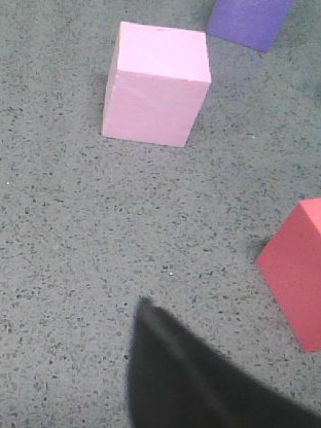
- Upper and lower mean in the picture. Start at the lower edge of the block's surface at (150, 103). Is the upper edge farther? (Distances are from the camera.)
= no
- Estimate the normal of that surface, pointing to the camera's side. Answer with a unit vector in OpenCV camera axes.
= [0.00, 0.76, -0.65]
